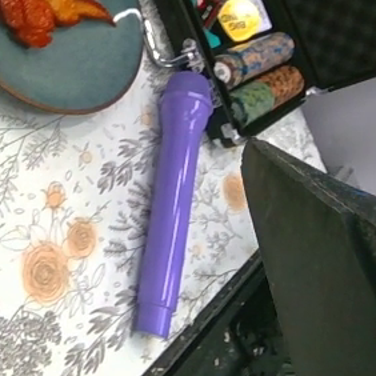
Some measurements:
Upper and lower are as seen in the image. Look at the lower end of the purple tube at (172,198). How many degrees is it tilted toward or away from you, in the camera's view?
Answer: toward by 20 deg
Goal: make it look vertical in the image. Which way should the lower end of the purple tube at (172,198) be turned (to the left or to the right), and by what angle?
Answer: turn it right by 9 deg
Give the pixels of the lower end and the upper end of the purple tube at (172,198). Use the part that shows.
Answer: (151,335) and (191,72)
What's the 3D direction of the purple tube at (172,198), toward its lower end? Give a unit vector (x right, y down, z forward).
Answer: (-0.14, 0.93, -0.35)
